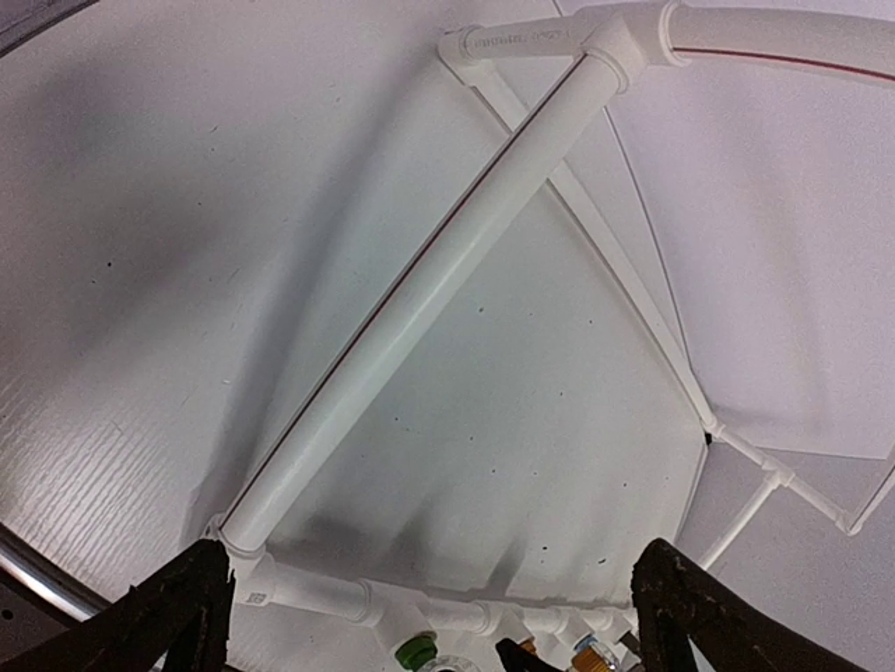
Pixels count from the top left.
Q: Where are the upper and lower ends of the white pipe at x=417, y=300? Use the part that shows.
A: x=608, y=57 and x=232, y=548
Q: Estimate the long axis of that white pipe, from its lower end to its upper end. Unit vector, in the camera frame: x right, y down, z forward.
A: (0.61, -0.79, -0.06)
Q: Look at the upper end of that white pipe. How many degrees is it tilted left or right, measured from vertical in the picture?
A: Right by 37 degrees
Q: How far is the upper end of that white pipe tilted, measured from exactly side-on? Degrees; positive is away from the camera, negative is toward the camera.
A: -4
